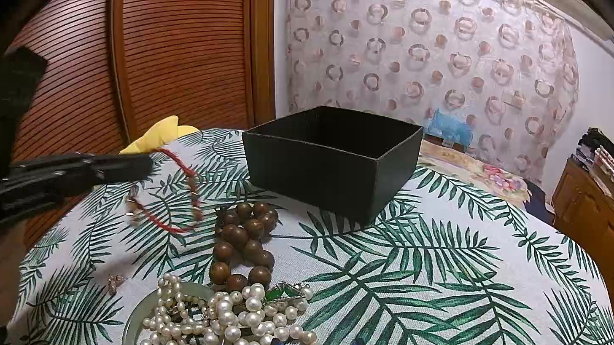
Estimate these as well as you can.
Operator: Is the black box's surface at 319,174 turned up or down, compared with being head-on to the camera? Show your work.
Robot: Normal (right, down, forward): [-0.58, 0.39, -0.71]
Result: down
